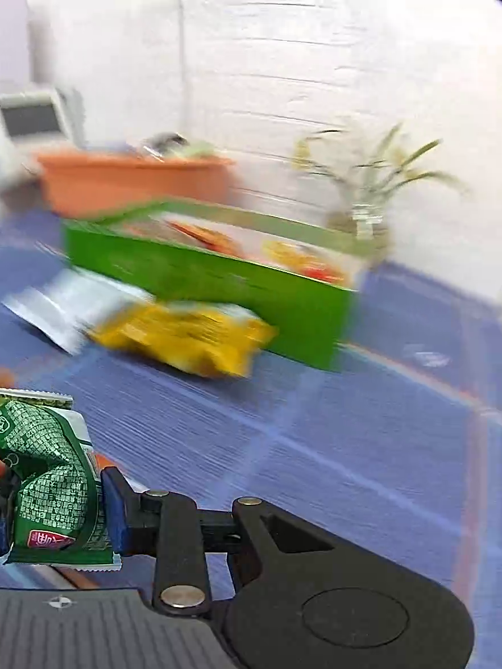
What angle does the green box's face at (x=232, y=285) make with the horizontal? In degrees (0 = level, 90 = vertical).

88 degrees

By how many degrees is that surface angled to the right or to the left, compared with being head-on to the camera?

23 degrees left

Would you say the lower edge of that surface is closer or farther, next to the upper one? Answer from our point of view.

farther

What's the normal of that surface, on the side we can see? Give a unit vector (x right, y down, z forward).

[-0.34, 0.41, -0.85]

